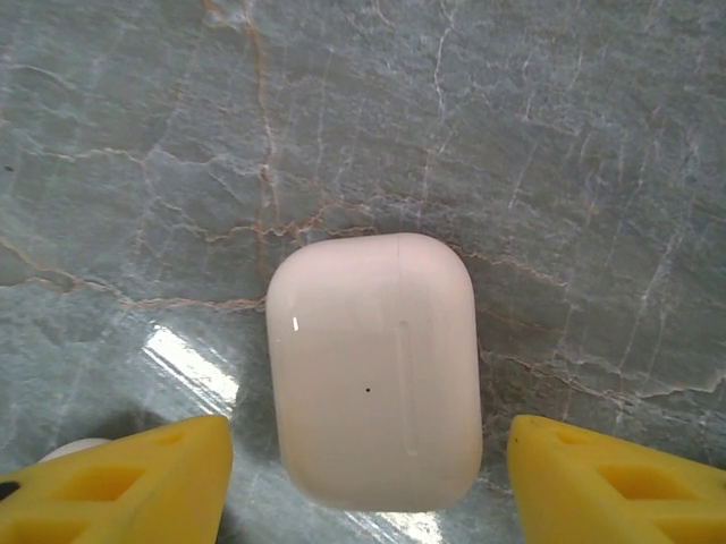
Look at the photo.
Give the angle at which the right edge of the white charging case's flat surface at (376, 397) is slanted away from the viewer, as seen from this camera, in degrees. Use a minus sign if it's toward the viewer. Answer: -3
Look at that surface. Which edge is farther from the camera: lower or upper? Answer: The lower edge.
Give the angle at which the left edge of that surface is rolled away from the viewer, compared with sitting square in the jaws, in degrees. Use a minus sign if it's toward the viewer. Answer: 4
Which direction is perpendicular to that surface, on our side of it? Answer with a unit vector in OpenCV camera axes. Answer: [-0.08, 0.09, -0.99]
